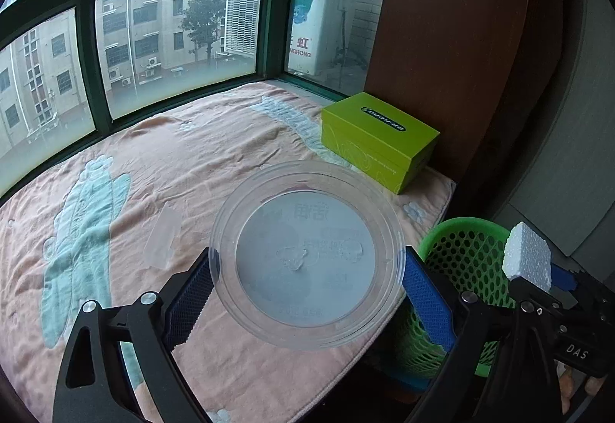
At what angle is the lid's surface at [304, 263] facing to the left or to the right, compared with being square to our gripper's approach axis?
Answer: 0°
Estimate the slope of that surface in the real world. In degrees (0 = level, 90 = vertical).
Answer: 29°
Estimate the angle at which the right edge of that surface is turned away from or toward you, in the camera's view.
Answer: 1° away
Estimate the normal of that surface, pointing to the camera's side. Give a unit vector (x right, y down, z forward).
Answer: (0.02, -0.21, -0.98)
